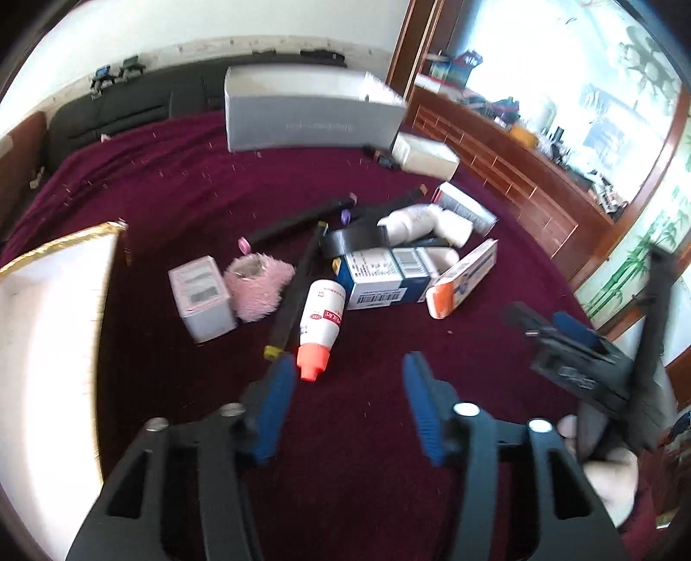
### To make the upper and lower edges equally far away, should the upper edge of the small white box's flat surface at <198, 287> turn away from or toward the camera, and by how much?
turn it 41° toward the camera

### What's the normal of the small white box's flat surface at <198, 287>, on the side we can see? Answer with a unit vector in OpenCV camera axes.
[0.21, -0.66, -0.72]

